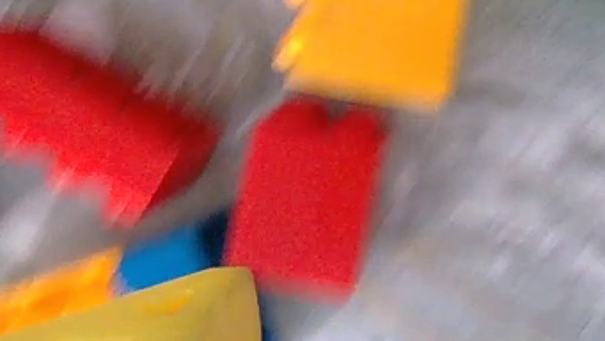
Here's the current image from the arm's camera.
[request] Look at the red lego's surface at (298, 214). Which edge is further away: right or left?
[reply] left
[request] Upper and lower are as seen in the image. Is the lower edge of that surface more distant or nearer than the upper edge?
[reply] more distant
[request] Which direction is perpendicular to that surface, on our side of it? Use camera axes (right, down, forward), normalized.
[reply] [-0.20, 0.16, -0.97]
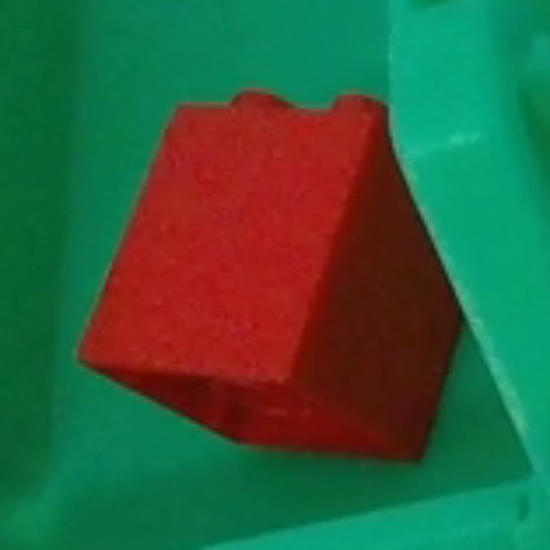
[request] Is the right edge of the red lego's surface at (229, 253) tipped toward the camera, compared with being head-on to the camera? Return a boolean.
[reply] true
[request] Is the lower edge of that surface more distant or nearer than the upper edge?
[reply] nearer
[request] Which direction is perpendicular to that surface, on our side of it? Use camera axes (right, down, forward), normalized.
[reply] [-0.52, -0.40, -0.76]
